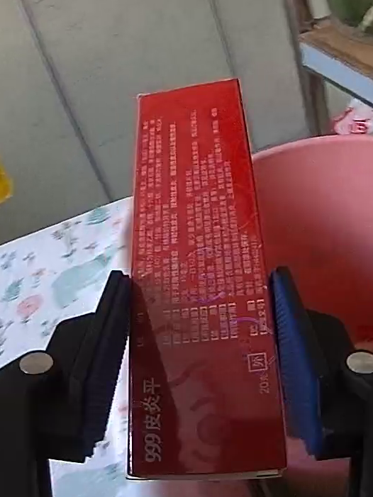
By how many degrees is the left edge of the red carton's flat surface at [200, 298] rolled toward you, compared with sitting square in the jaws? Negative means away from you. -10
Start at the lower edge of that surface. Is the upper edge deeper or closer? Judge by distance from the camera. deeper
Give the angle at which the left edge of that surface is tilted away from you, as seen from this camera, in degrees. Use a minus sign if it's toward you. 10
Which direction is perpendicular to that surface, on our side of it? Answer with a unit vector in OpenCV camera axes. [-0.19, -0.45, -0.87]
